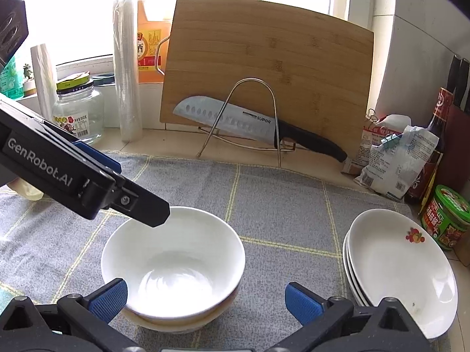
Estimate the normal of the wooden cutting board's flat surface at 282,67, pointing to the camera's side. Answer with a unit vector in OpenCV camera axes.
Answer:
[-0.08, 0.23, -0.97]
